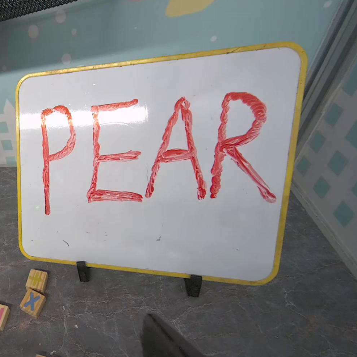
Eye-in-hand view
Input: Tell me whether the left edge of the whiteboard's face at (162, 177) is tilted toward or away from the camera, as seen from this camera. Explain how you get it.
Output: Normal (right, down, forward): [0.26, 0.11, -0.96]
Result: toward
